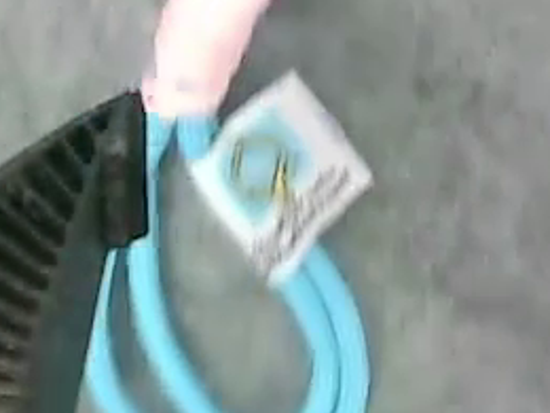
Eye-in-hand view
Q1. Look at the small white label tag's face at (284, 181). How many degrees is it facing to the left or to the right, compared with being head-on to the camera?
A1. To the right by 11°.

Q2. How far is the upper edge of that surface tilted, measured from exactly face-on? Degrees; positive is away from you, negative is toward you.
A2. -13

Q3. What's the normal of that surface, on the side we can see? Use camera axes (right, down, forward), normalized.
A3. (0.17, 0.25, -0.95)

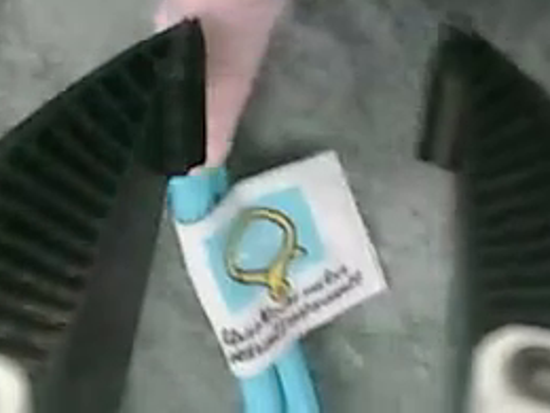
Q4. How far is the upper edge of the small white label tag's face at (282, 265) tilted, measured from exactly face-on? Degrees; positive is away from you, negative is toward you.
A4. -32

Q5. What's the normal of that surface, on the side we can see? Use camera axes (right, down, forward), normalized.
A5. (0.03, 0.48, -0.87)

